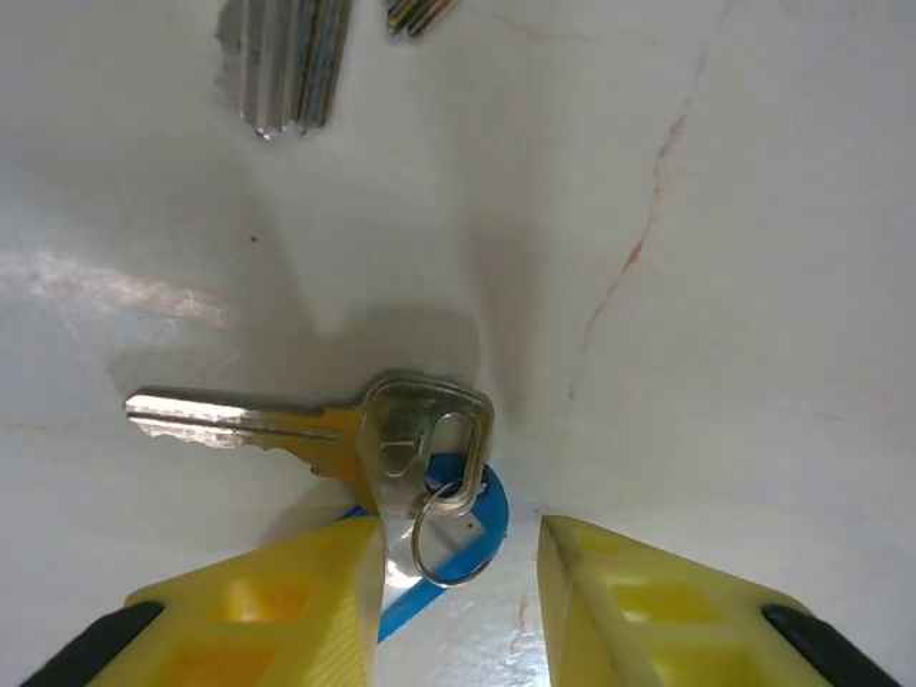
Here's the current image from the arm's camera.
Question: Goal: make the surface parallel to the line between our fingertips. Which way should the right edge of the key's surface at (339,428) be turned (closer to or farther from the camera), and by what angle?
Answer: Turn it 2° closer to the camera

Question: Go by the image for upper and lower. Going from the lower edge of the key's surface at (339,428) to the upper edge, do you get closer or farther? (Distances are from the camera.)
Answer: Closer

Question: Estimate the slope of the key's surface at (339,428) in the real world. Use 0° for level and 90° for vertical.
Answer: 6°

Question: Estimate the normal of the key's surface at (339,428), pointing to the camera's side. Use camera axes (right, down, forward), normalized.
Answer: [0.03, 0.38, -0.93]

